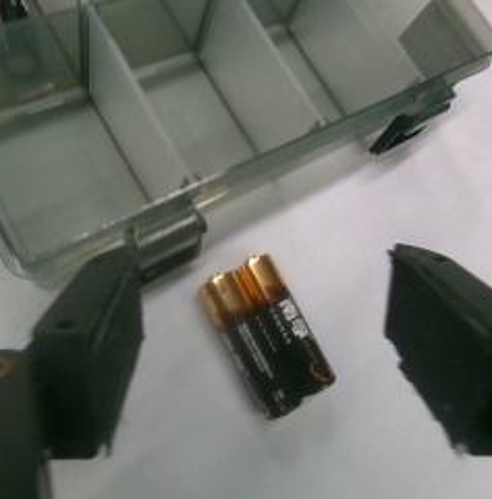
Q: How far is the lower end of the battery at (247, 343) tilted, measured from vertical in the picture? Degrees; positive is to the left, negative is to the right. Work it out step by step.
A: Ends: lower (285, 414); upper (211, 277)
Result: -29
